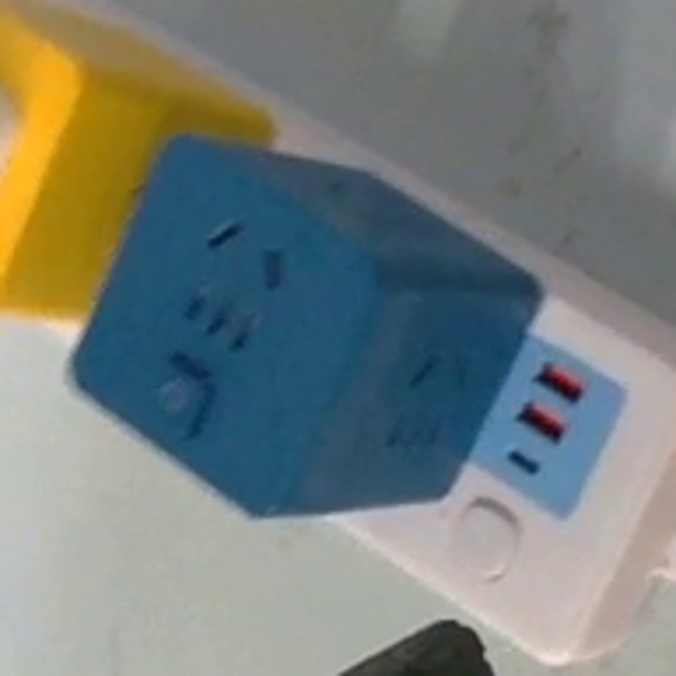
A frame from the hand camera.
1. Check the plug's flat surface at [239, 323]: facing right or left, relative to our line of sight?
Left.
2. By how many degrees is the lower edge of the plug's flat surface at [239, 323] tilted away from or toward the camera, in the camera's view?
4° toward.
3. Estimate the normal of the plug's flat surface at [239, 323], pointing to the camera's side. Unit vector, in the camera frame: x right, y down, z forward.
x=-0.61, y=-0.04, z=-0.79
